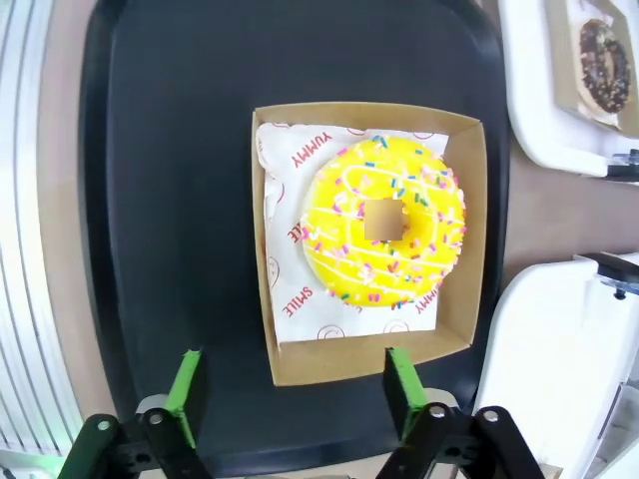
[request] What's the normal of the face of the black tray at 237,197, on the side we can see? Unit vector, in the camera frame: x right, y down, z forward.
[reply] x=0.24, y=0.16, z=-0.96
